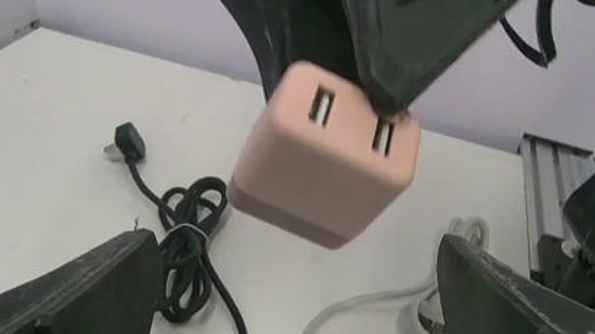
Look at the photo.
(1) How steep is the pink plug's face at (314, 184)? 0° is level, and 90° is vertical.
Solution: 80°
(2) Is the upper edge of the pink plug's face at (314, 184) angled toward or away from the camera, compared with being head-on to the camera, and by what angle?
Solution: Toward by 48°
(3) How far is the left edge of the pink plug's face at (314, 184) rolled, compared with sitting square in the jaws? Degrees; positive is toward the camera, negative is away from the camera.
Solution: -9
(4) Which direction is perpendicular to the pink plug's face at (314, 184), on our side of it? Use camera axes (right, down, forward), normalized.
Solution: (-0.19, 0.71, -0.68)
